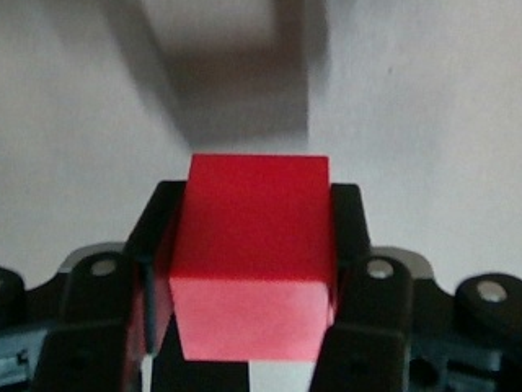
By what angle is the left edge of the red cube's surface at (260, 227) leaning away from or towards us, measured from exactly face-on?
3° away
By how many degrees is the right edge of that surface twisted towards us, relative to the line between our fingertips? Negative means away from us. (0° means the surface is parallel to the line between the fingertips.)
-1
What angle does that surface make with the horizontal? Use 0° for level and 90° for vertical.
89°
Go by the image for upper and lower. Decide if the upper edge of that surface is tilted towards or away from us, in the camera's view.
away
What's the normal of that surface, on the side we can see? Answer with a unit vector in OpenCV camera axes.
x=-0.04, y=-0.60, z=-0.80
